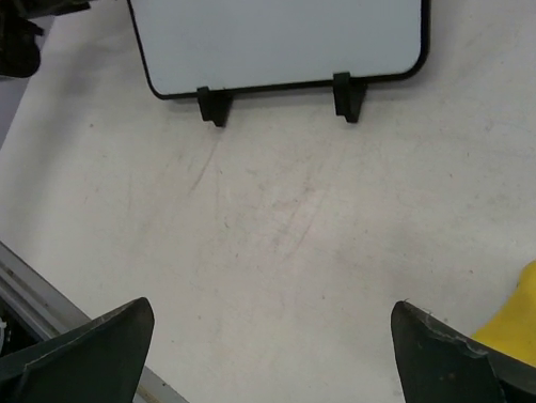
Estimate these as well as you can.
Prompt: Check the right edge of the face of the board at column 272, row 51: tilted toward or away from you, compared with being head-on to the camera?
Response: Toward me

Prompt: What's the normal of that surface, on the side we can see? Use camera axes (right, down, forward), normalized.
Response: x=-0.60, y=0.33, z=-0.73

